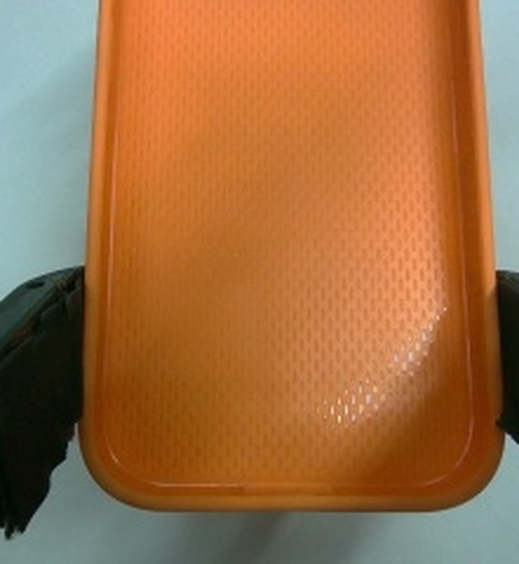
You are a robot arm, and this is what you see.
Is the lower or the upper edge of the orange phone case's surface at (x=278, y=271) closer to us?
lower
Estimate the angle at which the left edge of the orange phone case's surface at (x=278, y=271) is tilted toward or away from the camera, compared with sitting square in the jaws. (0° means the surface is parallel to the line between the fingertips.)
1° away
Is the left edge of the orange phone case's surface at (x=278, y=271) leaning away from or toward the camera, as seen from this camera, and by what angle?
3° toward
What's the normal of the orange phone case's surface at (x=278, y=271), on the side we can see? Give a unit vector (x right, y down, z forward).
(0.02, -0.13, -0.99)
